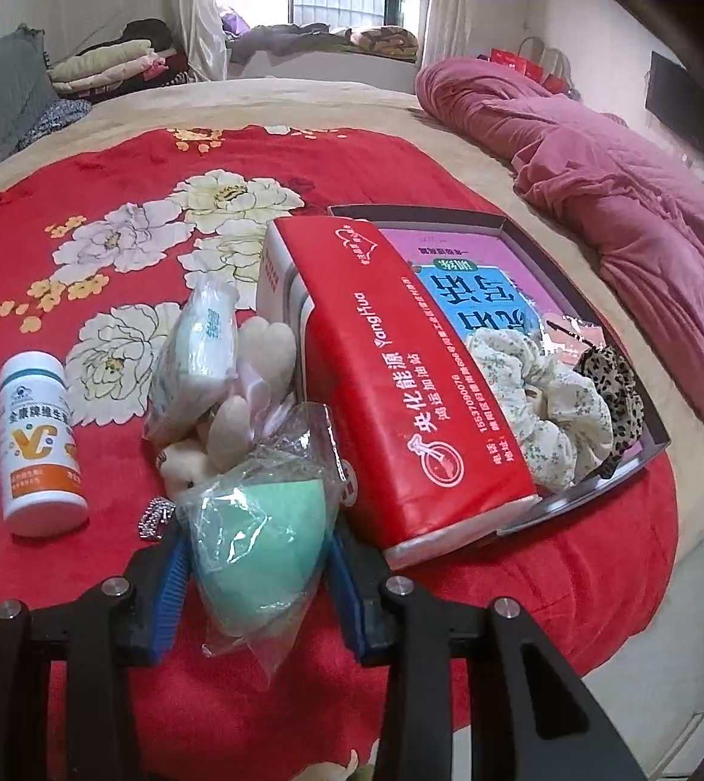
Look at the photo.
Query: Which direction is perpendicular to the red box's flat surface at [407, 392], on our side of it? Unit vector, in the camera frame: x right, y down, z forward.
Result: [0.25, -0.59, -0.77]
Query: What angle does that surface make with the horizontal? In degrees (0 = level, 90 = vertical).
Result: 4°.
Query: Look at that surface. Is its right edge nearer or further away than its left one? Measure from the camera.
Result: Further away.
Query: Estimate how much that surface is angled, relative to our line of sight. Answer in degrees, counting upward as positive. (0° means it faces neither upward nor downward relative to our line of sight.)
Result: 39
